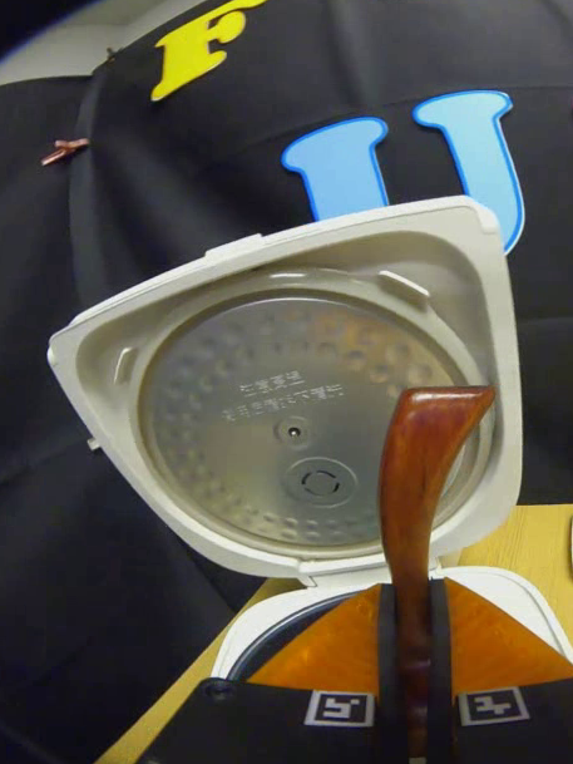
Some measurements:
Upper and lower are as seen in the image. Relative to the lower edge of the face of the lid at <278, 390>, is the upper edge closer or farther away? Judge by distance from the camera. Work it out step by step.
Normal (right, down, forward): [-0.16, 0.44, -0.88]
Result: Closer

